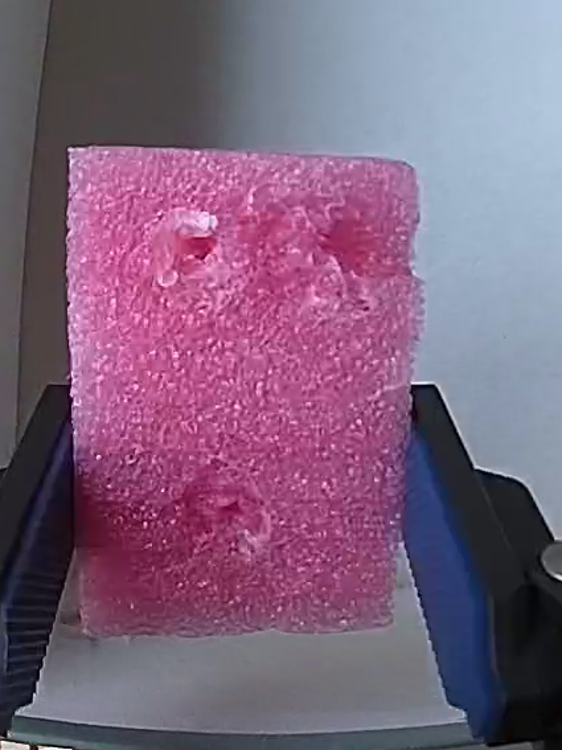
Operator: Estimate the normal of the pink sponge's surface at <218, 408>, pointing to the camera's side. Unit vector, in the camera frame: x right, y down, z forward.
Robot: [0.14, 0.24, -0.96]
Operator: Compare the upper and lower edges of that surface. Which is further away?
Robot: the lower edge
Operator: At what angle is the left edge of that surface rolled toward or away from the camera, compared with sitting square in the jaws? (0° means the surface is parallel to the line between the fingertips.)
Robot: toward the camera by 4 deg
